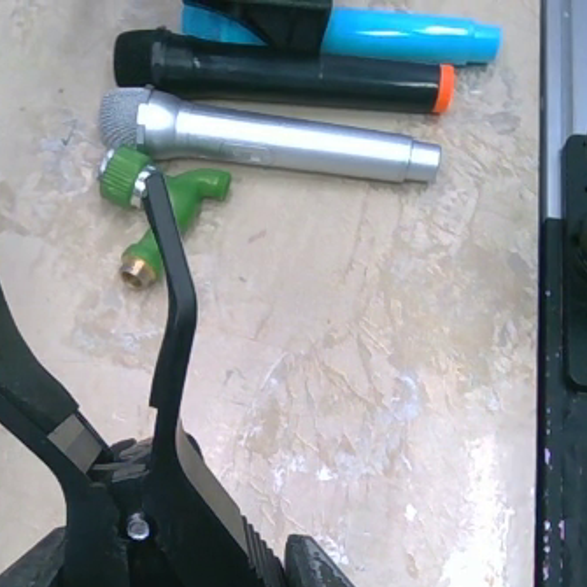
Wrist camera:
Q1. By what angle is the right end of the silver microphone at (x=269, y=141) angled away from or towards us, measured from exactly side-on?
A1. 0 degrees

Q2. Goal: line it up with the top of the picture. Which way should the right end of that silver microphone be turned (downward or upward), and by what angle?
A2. turn it 9 degrees up

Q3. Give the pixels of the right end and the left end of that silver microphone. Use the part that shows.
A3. (x=438, y=167) and (x=100, y=116)

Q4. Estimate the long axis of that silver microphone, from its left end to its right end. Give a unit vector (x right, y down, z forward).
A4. x=0.99, y=0.15, z=0.06

